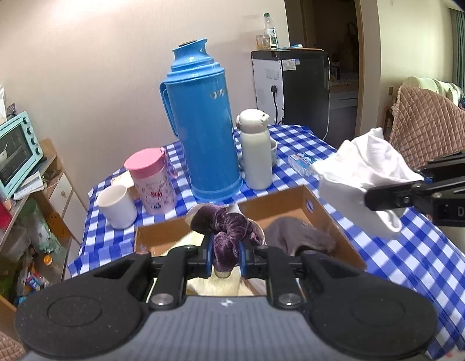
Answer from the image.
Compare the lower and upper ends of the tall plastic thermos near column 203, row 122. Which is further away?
lower
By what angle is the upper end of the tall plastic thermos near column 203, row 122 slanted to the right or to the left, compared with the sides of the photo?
left by 13 deg
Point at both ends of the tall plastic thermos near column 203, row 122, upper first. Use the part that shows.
column 184, row 42 and column 223, row 202
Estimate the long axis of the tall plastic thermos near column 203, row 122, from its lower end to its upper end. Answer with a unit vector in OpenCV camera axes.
(-0.17, -0.82, -0.55)
